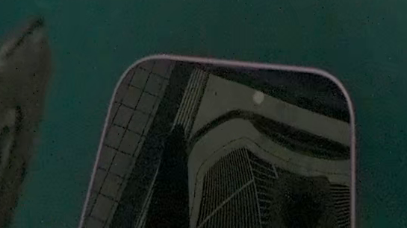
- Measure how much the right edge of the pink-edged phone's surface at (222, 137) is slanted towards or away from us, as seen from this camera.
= towards by 7 degrees
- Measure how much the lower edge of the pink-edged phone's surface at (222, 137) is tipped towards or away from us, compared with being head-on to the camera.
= towards by 9 degrees
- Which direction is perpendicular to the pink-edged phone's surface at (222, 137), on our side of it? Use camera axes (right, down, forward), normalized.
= [-0.15, -0.18, -0.97]
